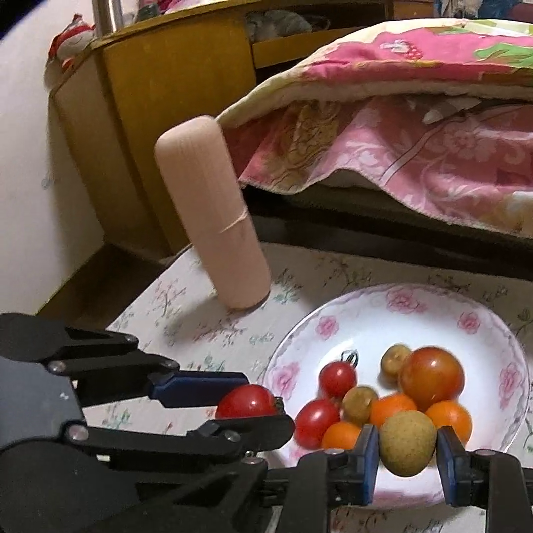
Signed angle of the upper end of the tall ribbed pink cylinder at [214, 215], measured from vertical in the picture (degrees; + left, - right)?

22

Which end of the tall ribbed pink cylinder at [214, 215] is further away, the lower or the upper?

The lower end.

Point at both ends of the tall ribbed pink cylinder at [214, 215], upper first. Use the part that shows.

[180, 124] and [254, 305]

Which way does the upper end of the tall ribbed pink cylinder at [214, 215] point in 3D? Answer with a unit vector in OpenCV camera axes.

x=-0.32, y=-0.77, z=-0.55

